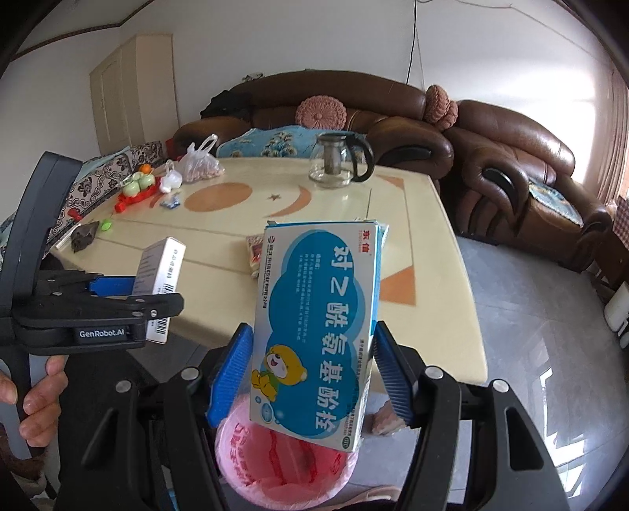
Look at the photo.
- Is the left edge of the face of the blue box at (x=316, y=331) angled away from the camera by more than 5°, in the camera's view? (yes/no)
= Yes.
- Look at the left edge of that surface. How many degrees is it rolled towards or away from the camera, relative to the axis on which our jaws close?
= Away from the camera by 24°.
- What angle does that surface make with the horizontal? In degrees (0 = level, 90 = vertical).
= 42°.
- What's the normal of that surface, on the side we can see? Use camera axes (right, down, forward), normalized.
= (-0.39, -0.23, -0.89)
